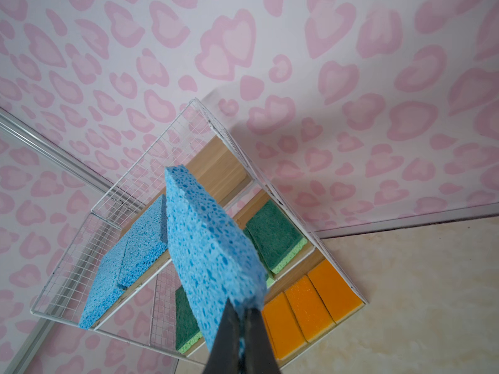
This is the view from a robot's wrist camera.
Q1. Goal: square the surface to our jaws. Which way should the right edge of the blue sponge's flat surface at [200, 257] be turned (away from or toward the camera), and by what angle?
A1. Turn it 54° away from the camera.

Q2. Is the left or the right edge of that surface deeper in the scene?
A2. Left.

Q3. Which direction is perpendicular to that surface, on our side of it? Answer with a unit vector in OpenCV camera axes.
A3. [-0.78, 0.05, -0.63]

